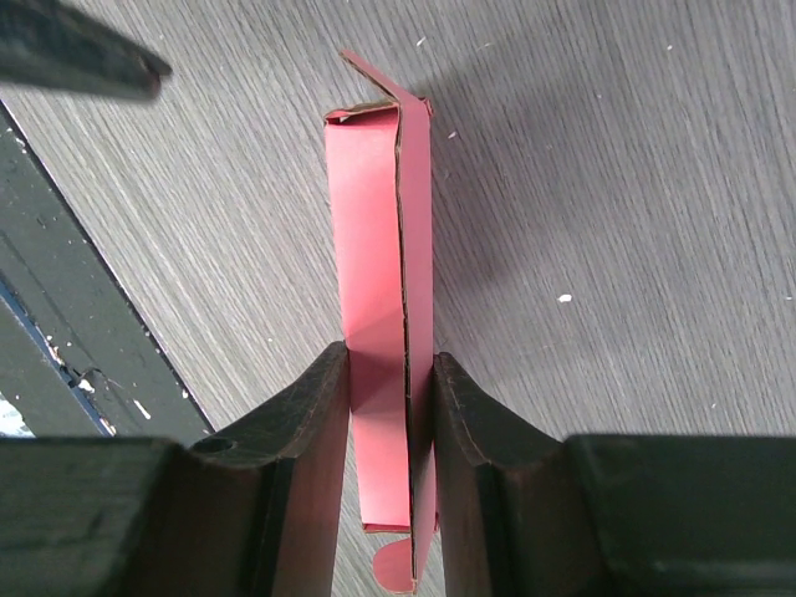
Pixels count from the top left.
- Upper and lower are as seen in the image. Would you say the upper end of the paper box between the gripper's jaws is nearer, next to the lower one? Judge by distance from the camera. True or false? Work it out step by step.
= Ends: upper (376, 51); lower (399, 592)
Axis, lower to upper (right, down, forward): (-0.03, -0.94, -0.33)
Result: True.
